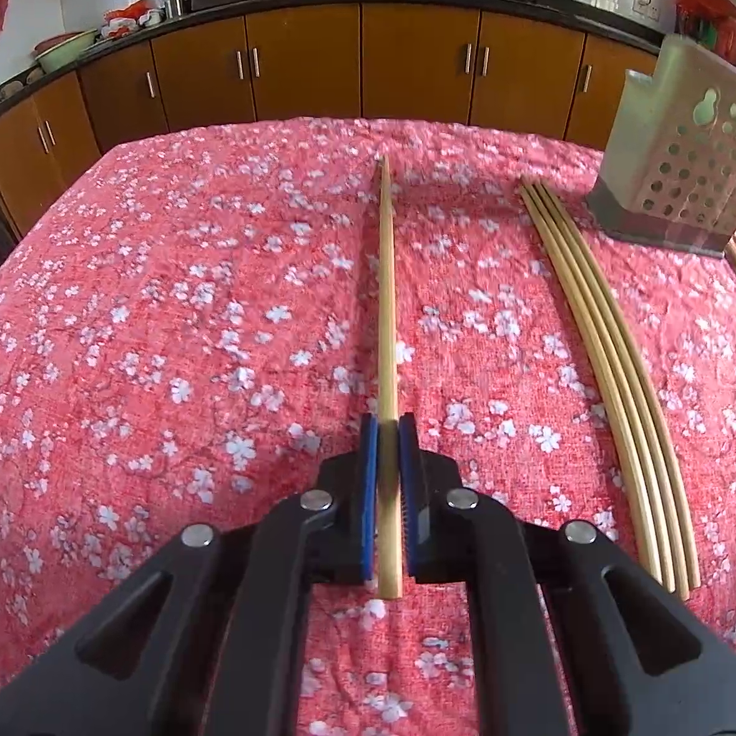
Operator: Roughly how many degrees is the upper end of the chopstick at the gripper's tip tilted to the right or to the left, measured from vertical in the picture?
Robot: Left by 1 degree
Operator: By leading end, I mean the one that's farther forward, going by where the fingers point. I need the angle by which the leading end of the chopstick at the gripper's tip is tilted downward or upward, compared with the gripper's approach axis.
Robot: Up by 34 degrees
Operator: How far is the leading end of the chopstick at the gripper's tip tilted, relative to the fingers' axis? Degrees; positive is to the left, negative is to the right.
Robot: 0
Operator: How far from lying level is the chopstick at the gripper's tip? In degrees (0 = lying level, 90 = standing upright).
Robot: 2 degrees
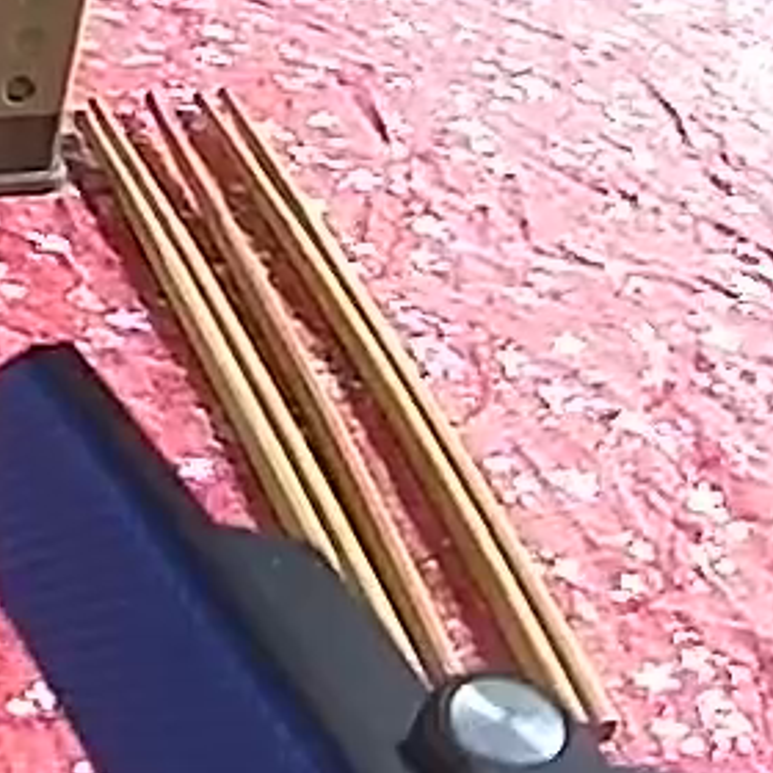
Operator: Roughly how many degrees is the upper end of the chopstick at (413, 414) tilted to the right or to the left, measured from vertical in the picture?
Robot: Left by 31 degrees
